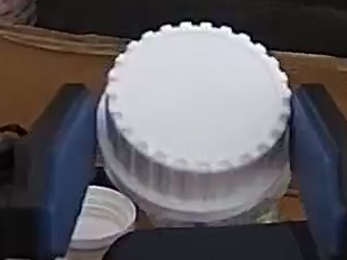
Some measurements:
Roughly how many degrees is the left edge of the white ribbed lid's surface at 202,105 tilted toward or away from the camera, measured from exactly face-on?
0 degrees

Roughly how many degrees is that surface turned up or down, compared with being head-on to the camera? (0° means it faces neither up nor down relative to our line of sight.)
Up by 39 degrees

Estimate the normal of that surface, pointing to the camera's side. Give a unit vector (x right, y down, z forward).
[-0.02, -0.60, -0.80]

